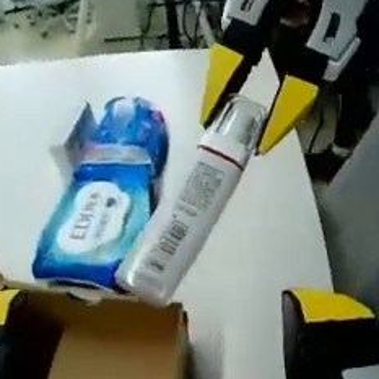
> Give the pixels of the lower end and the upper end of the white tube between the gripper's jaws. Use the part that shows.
(136, 298) and (254, 100)
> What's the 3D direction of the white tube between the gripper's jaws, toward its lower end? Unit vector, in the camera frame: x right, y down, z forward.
x=-0.49, y=0.81, z=-0.31
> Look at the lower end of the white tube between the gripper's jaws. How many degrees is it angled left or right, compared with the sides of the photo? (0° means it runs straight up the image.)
31° left
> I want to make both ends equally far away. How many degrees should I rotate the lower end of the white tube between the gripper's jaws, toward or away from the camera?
turn it 19° away from the camera
